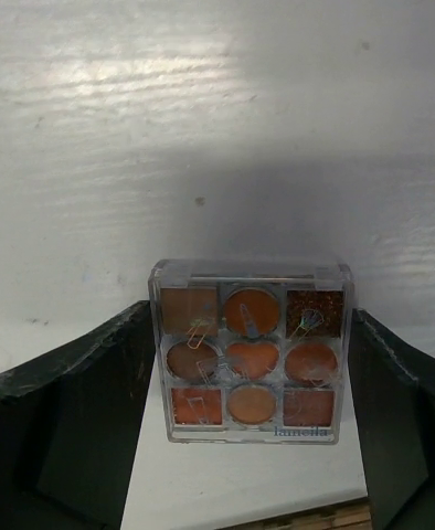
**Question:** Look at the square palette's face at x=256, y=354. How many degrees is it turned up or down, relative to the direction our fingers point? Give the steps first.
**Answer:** Normal (right, down, forward): x=-0.16, y=0.33, z=-0.93
Fingers: x=0.08, y=-0.77, z=0.64
Result: 31 deg up

